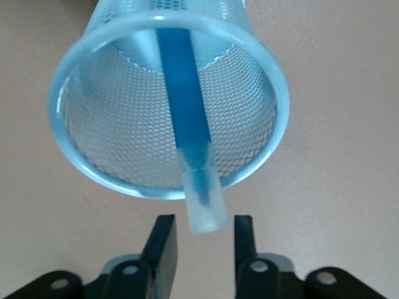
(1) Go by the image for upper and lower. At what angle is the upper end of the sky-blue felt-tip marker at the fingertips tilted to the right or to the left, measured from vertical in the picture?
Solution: left by 11°
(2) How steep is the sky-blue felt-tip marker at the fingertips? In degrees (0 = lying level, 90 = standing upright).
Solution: 54°
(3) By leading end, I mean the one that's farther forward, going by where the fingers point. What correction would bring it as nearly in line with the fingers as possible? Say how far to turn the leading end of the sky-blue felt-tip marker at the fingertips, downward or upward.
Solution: turn it down by 67°
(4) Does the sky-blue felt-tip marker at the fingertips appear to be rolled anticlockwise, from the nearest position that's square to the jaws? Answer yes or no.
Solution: yes
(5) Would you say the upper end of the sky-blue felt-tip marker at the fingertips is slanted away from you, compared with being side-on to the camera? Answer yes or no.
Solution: yes
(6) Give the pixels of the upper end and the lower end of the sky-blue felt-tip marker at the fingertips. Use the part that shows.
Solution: 171,27 and 212,231
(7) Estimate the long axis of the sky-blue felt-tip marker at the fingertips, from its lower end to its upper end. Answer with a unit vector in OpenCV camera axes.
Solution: x=-0.20, y=-0.97, z=0.17
